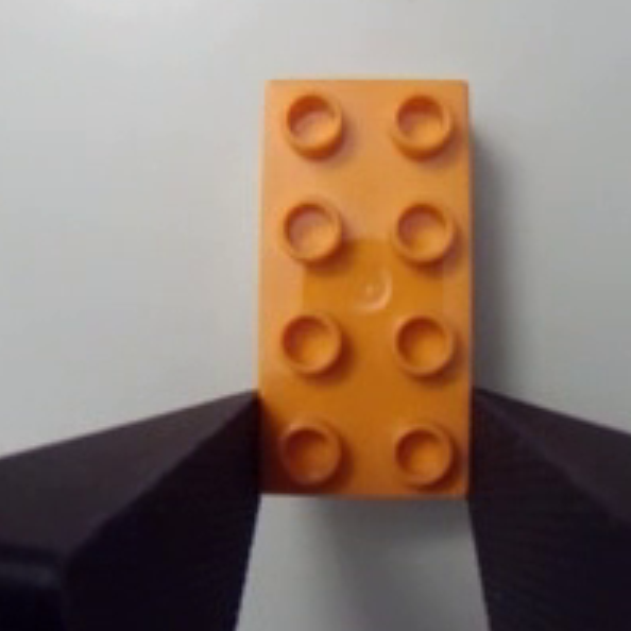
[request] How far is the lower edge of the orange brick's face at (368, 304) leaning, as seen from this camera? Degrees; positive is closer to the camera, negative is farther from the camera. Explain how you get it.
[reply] Normal (right, down, forward): [-0.11, -0.07, -0.99]
Result: 5
